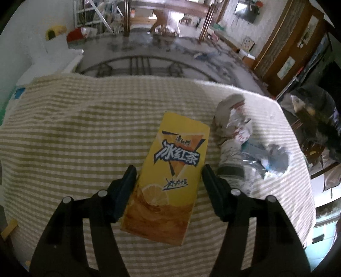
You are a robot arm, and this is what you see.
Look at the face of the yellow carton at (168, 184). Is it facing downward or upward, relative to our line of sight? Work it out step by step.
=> Normal (right, down, forward): (0.15, -0.50, -0.85)
Result: up
